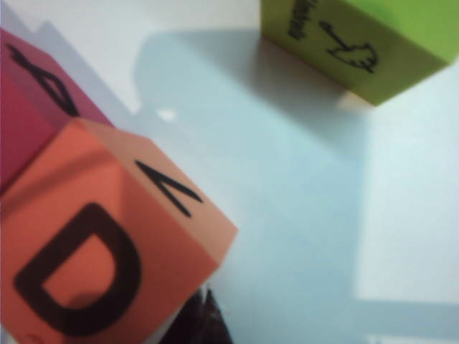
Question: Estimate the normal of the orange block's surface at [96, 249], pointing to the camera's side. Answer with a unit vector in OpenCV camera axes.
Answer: (-0.07, 0.05, -1.00)

